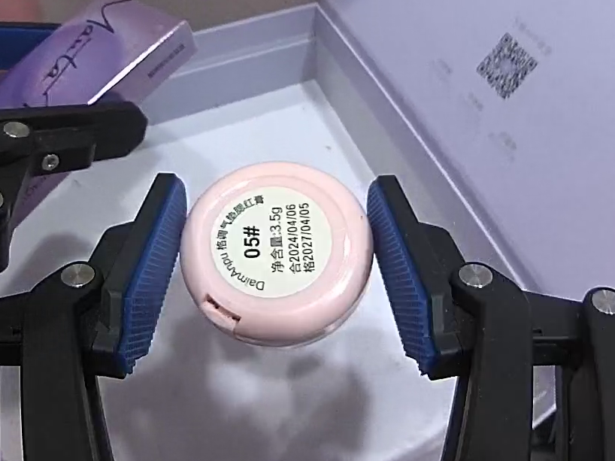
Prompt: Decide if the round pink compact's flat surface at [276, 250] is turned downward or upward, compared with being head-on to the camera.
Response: Up

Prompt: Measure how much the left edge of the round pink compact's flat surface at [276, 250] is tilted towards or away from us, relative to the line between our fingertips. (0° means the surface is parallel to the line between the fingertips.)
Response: Away by 4°

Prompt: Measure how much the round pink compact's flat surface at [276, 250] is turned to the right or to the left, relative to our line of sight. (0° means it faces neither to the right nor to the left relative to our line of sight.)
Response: Left by 5°

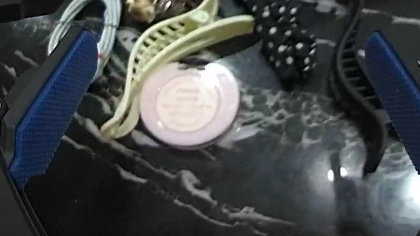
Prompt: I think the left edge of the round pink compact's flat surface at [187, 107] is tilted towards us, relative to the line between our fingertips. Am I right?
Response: No

